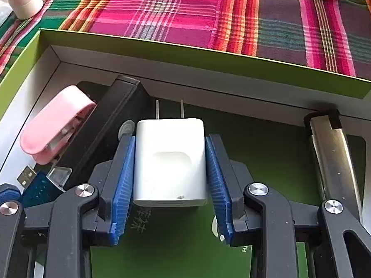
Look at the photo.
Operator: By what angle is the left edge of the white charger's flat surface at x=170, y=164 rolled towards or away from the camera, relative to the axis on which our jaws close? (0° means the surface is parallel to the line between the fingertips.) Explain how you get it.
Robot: Normal (right, down, forward): [-0.03, -0.34, -0.94]
Line between the fingertips: [1.00, -0.01, 0.07]
Result: away by 5 degrees
